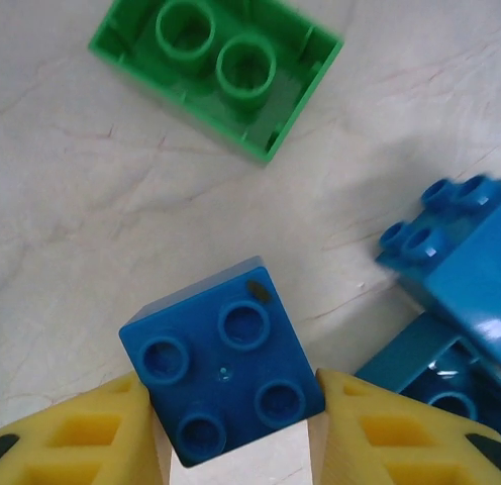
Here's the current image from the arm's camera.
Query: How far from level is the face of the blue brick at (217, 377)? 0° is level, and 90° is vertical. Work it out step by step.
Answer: Normal (right, down, forward): [-0.02, 0.06, -1.00]
Up: [0.03, 0.09, -1.00]
Result: 3°.
